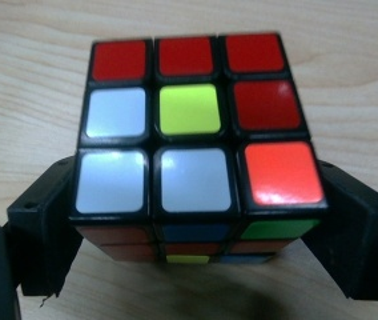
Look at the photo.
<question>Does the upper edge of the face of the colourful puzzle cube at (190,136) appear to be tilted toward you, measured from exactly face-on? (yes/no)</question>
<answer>No</answer>
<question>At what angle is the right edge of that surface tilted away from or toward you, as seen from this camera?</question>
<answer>0°</answer>
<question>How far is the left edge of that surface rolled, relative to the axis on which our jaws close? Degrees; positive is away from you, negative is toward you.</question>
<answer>5</answer>
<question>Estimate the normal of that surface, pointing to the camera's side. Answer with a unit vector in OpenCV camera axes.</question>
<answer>[0.00, -0.41, -0.91]</answer>
